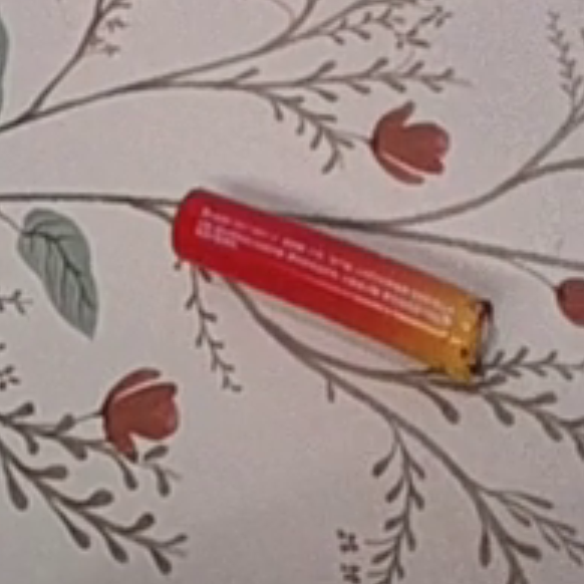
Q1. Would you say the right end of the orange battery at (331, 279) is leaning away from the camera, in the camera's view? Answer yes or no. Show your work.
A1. Ends: right (484, 348); left (175, 220)
Axis, left to right (right, down, forward): (0.88, 0.33, -0.34)
Result: no

